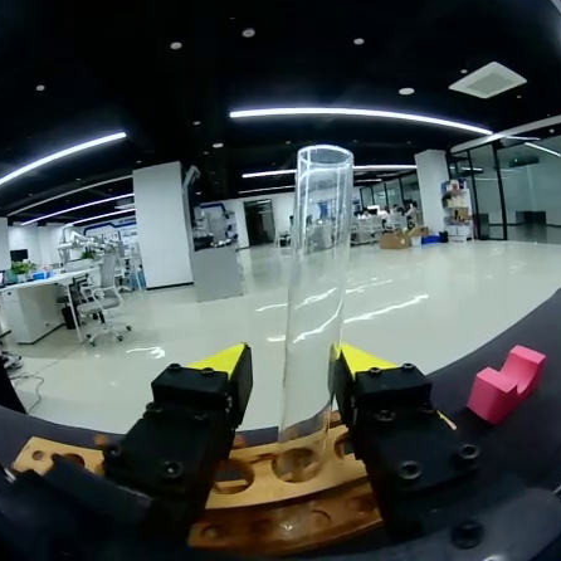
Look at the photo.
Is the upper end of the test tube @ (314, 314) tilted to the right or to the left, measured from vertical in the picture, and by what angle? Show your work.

Ends: upper (325, 145); lower (297, 480)
Result: 5° to the right

